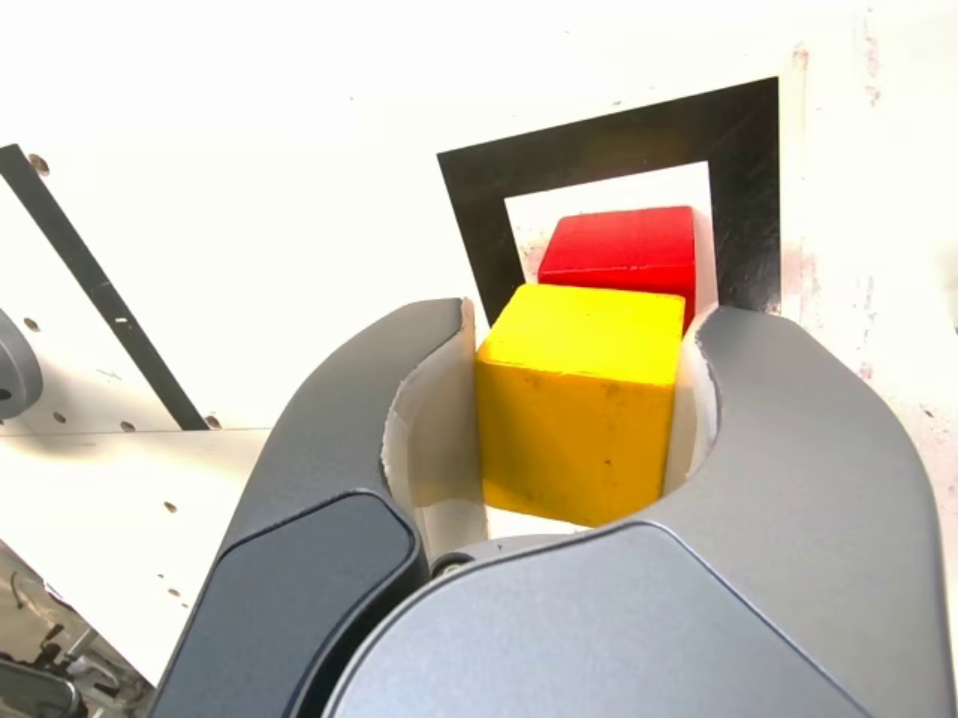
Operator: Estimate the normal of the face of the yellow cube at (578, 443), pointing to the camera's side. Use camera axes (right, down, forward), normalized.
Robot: [-0.34, 0.39, -0.85]
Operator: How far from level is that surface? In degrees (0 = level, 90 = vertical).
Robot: 12°.
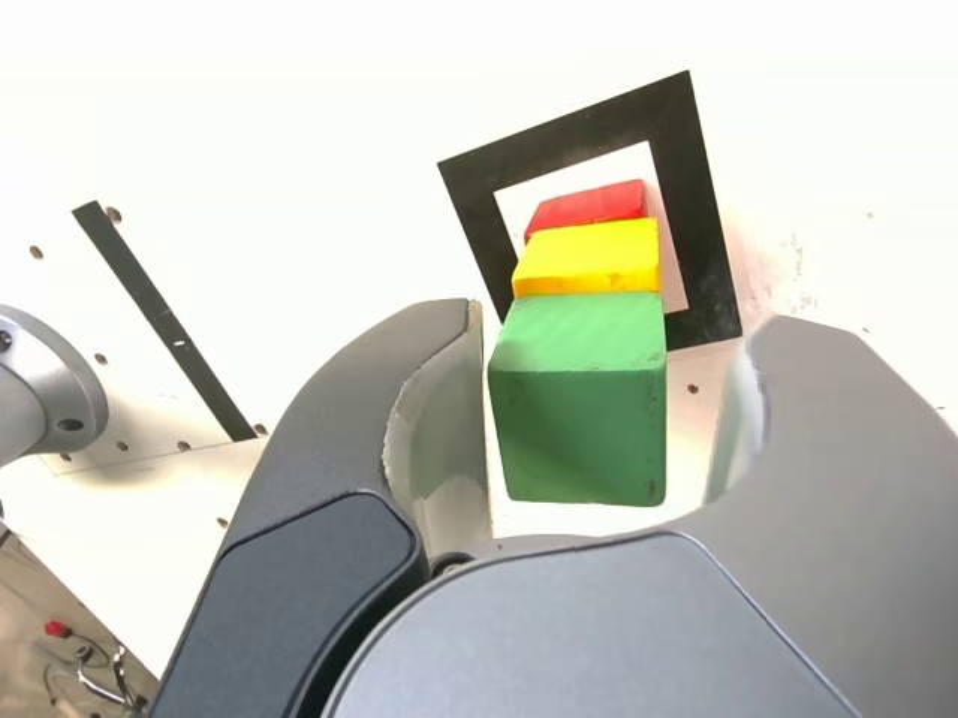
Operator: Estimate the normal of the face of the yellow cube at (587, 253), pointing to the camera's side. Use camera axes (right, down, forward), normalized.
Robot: [-0.20, -0.85, -0.48]
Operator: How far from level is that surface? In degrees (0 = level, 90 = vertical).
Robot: 90°.
